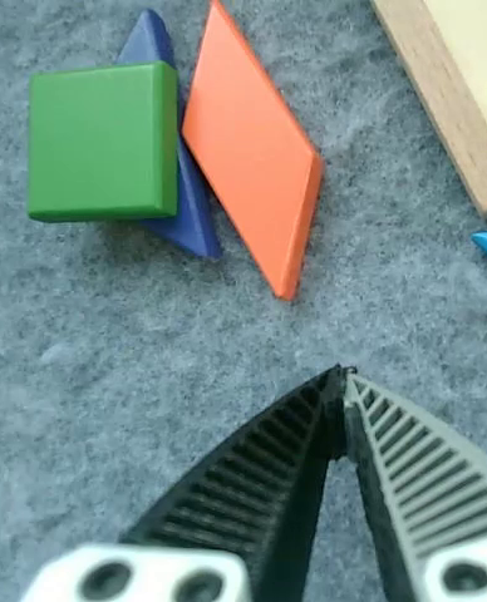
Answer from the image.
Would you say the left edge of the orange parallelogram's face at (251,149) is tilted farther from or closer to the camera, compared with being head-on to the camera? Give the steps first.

Normal (right, down, forward): (-0.43, -0.05, -0.90)
Result: Farther.

